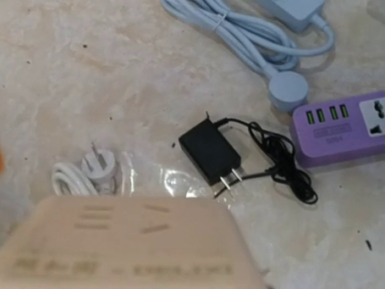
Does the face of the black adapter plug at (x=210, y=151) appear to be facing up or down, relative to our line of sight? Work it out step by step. Normal (right, down, forward): [-0.11, -0.34, -0.93]
Result: up
